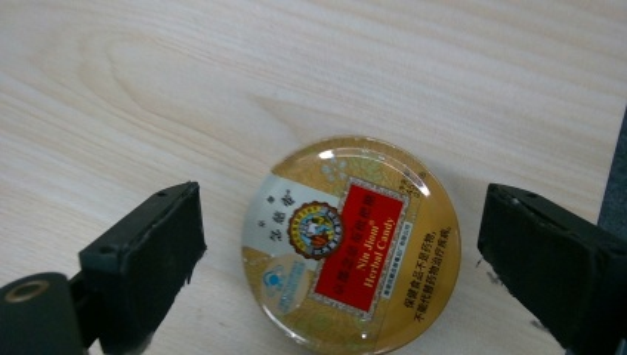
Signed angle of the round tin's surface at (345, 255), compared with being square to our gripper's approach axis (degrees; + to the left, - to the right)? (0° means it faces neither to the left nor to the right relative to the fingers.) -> 1
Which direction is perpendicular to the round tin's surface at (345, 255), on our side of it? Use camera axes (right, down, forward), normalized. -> x=-0.01, y=-0.14, z=-0.99
